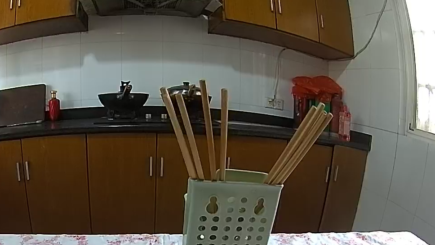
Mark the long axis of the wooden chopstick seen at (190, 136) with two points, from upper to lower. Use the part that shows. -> (178, 93) and (201, 180)
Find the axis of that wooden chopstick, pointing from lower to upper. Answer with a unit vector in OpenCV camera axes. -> (-0.16, -0.87, -0.46)
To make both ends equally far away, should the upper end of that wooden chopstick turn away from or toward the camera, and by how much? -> Turn it 30 degrees away from the camera
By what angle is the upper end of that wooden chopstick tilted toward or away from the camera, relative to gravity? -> 24 degrees toward
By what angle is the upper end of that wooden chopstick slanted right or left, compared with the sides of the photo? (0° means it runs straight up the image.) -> 15 degrees left
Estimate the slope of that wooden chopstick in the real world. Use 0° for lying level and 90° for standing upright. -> 62 degrees
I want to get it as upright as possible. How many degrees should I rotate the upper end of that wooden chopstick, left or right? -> Turn it 17 degrees right
